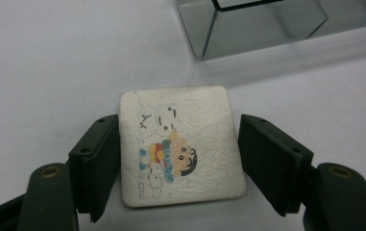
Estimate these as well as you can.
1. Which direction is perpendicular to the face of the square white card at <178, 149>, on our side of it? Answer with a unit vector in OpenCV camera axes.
(0.11, -0.30, -0.95)
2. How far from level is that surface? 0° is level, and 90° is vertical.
2°
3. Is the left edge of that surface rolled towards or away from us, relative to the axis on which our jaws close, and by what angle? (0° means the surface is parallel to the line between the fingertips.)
Towards us by 1°
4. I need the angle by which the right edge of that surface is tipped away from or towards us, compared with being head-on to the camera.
Away from us by 5°
